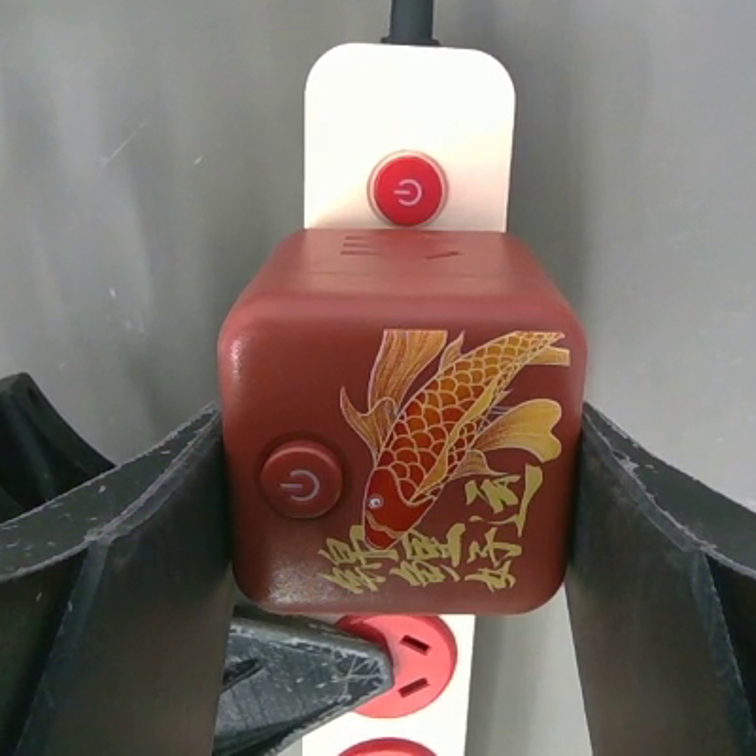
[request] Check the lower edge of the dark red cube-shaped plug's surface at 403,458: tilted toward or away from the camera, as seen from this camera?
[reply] away from the camera
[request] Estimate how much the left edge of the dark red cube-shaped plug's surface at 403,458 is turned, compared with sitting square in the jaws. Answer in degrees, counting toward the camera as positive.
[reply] -1
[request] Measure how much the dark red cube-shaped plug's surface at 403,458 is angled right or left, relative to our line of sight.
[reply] left by 2 degrees
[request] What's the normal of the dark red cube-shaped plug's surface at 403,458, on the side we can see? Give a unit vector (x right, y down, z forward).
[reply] x=-0.06, y=0.31, z=-0.95
